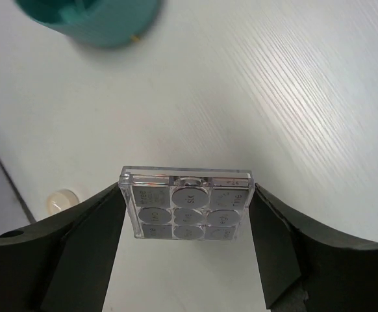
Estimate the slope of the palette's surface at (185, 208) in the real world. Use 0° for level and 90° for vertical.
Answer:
41°
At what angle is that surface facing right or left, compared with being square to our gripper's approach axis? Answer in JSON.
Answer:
{"direction": "none", "degrees": 0}
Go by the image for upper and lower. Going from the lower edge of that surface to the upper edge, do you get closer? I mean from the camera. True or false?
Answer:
true
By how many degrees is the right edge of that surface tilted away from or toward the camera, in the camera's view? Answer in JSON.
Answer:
{"direction": "toward", "degrees": 5}
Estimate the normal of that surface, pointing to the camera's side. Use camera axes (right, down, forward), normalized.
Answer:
x=-0.04, y=0.70, z=-0.72
